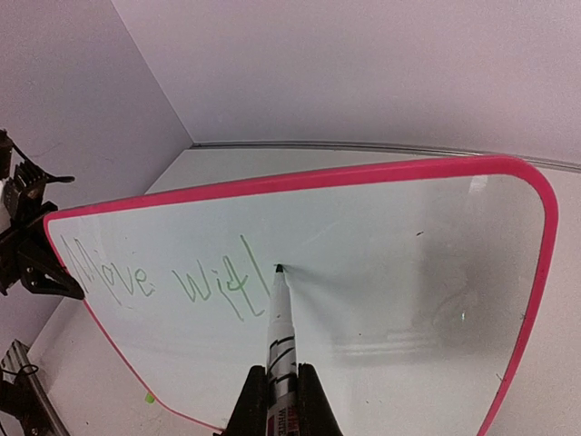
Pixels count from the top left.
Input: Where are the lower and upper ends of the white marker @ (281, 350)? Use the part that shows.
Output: (283, 435) and (280, 264)
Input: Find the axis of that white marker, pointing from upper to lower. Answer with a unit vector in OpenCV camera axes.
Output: (0.04, 0.41, -0.91)
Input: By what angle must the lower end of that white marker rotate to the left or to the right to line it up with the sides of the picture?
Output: Turn it to the left by 1°
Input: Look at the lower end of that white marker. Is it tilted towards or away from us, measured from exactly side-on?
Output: Towards us
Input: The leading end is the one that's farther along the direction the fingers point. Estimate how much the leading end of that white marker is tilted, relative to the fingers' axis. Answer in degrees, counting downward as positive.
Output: 2
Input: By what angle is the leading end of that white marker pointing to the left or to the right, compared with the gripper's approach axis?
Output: To the left by 1°
